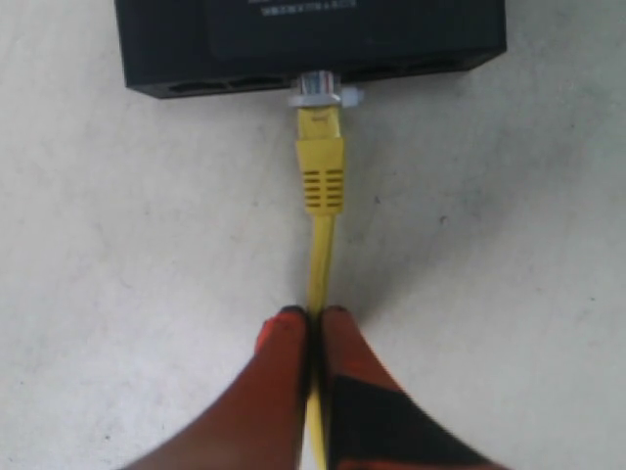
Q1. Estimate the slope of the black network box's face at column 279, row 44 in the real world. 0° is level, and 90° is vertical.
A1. 4°

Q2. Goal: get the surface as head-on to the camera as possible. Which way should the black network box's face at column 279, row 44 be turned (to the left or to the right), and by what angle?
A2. turn it to the right by 4°

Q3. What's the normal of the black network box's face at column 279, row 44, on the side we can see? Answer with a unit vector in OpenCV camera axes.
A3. [0.00, 0.23, -0.97]

